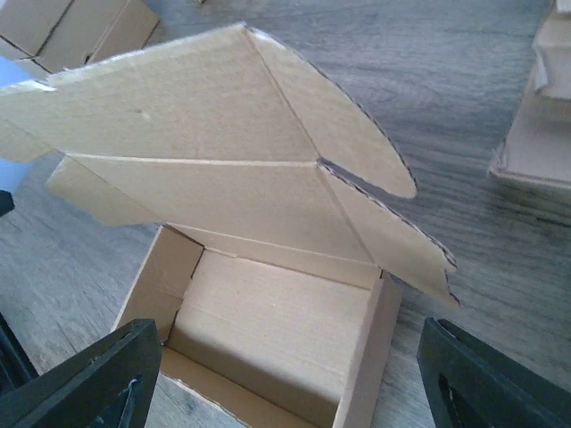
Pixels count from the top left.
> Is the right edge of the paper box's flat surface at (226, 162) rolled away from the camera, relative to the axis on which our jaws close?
no
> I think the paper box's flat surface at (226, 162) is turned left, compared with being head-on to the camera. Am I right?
yes
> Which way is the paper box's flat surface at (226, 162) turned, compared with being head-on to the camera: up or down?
down
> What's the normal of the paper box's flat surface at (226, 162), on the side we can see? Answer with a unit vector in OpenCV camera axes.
[-0.35, 0.87, -0.35]
